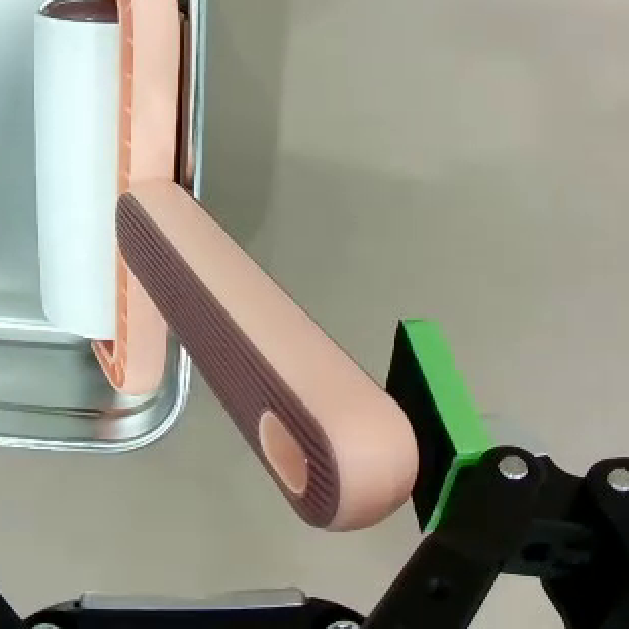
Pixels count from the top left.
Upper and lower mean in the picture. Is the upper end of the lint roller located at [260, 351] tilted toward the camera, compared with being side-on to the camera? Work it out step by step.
Ends: upper [130, 187]; lower [392, 511]
Axis, lower to upper (right, down, forward): (-0.49, -0.50, 0.72)
Result: no

